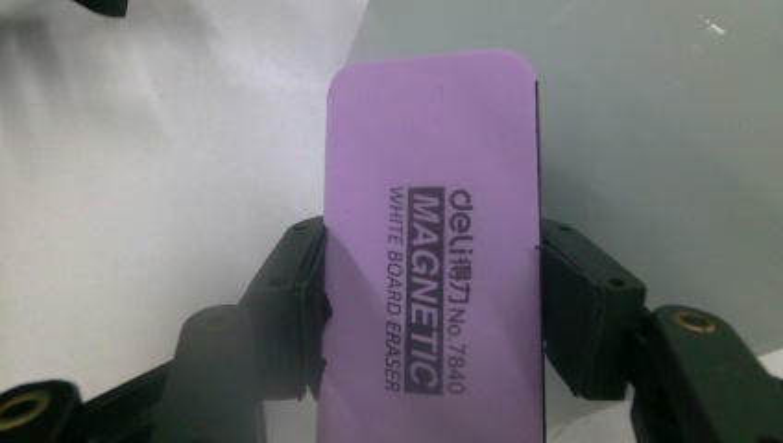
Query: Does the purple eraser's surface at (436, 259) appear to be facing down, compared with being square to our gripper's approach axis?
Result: Nope
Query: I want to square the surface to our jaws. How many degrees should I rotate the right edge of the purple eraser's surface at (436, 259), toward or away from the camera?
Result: Turn it away from the camera by 11°
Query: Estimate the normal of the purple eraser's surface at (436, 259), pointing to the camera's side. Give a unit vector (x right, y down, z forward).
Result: x=-0.18, y=-0.15, z=-0.97
